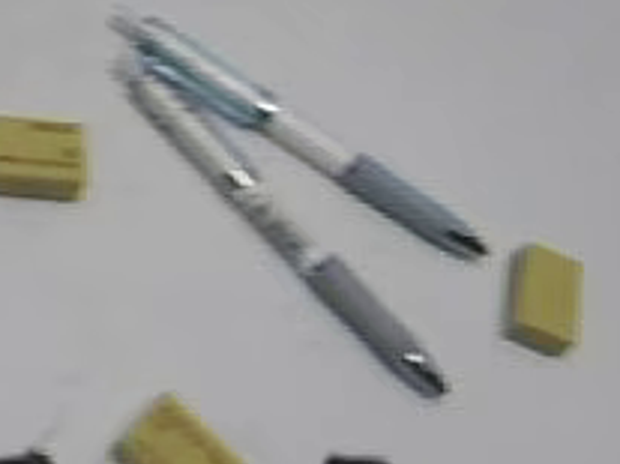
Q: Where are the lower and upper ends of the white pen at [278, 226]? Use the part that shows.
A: [439, 395] and [123, 61]
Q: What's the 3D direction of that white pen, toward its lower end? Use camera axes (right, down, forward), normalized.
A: x=0.68, y=0.72, z=-0.12
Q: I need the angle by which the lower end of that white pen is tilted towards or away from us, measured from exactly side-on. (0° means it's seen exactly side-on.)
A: Towards by 8 degrees
